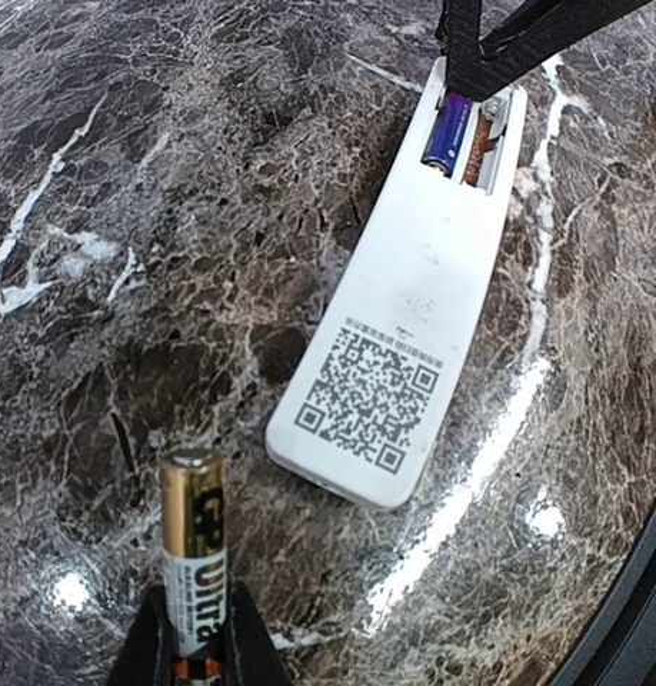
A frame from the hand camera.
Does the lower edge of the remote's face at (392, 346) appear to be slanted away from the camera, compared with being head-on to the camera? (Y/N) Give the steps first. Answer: Normal (right, down, forward): [0.11, -0.32, -0.94]
Result: N
